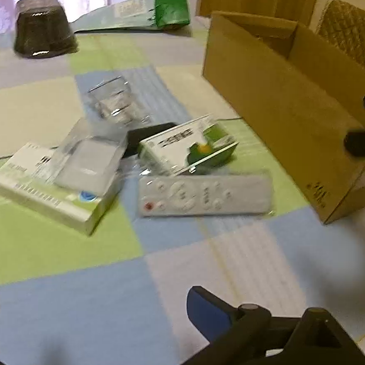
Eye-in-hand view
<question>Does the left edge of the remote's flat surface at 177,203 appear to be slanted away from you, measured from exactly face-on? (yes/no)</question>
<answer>no</answer>
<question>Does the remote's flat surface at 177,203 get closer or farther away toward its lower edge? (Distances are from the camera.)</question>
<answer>farther away</answer>
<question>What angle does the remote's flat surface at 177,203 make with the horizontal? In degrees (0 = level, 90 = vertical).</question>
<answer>49 degrees</answer>
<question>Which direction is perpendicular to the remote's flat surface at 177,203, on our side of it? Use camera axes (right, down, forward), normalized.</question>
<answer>[0.23, 0.12, -0.97]</answer>
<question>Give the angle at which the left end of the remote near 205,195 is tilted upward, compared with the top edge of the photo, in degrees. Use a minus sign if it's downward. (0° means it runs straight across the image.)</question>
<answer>-1</answer>
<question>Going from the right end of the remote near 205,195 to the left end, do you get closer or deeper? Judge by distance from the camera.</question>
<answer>closer</answer>
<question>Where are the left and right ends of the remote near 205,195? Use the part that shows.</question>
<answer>138,197 and 272,194</answer>
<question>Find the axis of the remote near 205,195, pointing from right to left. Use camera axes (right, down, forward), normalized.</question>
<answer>[-0.96, 0.02, -0.26]</answer>
